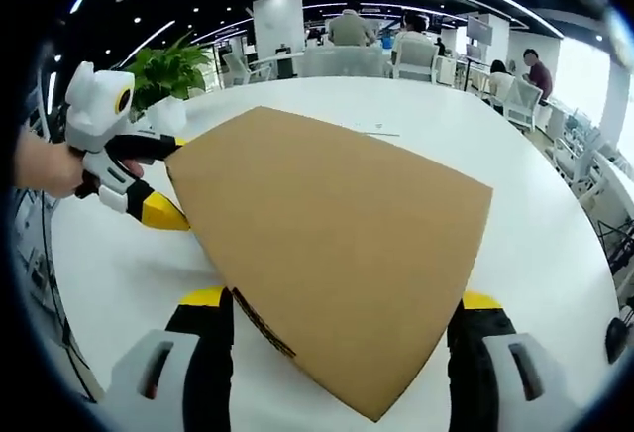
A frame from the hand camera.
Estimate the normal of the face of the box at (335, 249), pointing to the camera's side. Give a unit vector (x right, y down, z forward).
x=-0.14, y=-0.63, z=-0.76
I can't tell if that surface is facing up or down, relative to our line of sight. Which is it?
Up
